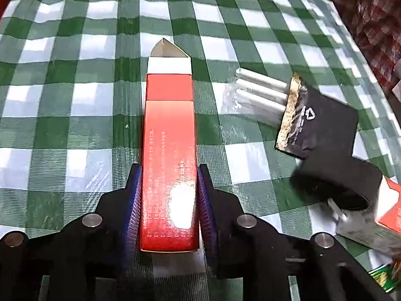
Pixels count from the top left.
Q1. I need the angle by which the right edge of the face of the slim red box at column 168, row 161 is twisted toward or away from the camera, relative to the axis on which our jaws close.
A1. 2 degrees away.

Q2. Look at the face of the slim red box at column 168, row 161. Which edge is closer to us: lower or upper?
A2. Lower.

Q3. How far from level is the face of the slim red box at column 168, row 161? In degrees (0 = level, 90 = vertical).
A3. 5 degrees.

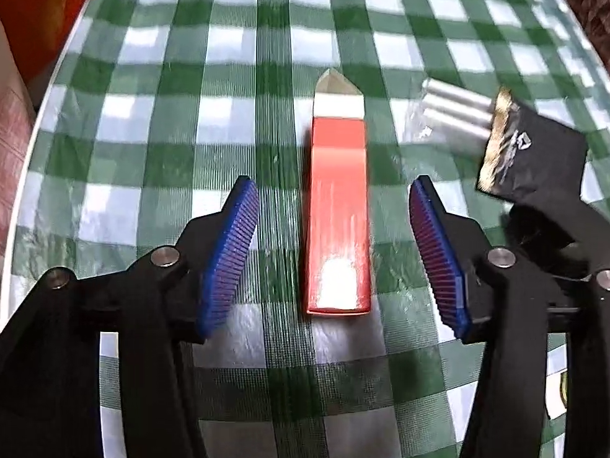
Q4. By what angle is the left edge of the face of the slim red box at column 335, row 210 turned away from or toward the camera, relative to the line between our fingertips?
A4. 6 degrees toward.

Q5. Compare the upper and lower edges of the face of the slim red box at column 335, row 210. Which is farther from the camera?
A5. Upper.

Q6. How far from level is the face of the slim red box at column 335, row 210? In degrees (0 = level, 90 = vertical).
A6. 3 degrees.

